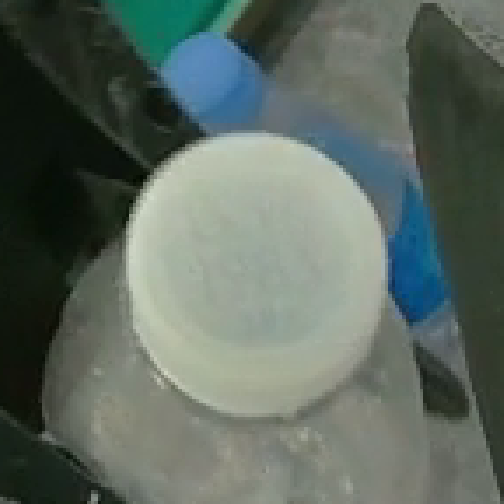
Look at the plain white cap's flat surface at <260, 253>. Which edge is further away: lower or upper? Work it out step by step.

Normal (right, down, forward): (0.08, -0.29, -0.95)
Result: the upper edge

